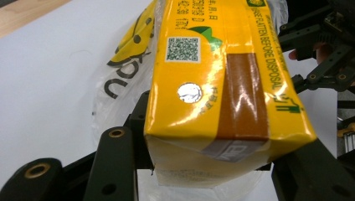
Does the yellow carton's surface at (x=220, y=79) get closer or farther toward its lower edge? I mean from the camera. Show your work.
Normal (right, down, forward): [0.04, -0.44, -0.90]
Result: closer
